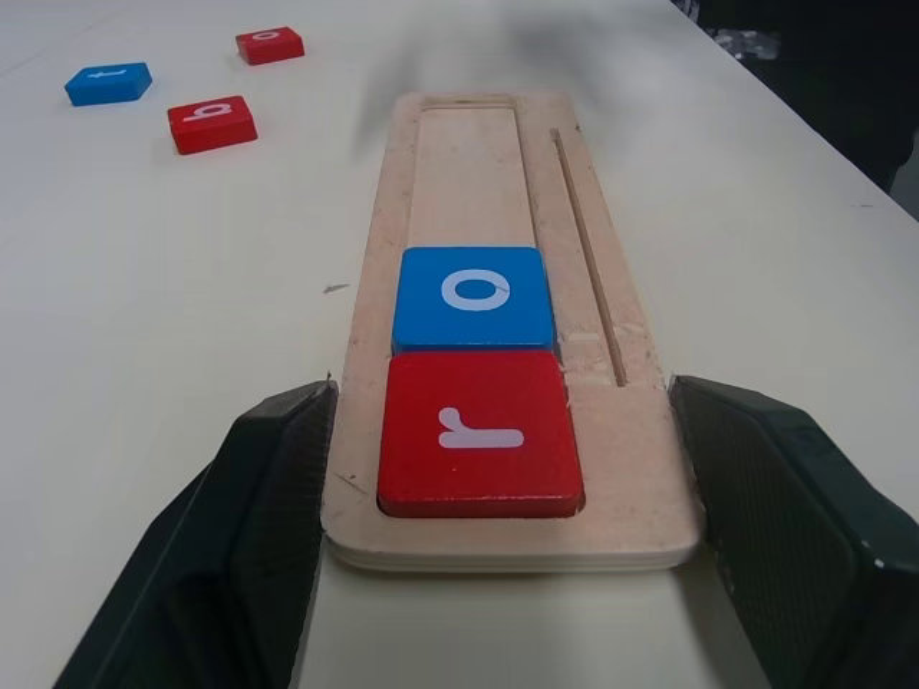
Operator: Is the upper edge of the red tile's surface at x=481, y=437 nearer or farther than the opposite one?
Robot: farther
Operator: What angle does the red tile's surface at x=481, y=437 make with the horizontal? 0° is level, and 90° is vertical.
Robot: 1 degree
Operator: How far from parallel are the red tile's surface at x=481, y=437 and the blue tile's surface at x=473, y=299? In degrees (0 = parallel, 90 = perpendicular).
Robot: 1 degree
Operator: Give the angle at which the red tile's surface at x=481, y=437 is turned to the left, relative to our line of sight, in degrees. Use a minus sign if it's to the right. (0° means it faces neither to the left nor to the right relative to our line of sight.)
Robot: 0
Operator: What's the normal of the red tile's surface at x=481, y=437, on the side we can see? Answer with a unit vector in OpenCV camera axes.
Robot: x=-0.03, y=-0.72, z=-0.69
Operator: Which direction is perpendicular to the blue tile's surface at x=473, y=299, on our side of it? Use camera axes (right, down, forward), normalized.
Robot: x=-0.05, y=-0.72, z=-0.69
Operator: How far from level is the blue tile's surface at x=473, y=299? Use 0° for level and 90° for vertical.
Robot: 1 degree
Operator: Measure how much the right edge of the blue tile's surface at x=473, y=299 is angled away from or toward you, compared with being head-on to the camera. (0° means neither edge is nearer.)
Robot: toward by 3 degrees
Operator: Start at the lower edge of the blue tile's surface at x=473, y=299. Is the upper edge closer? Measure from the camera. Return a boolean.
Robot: false
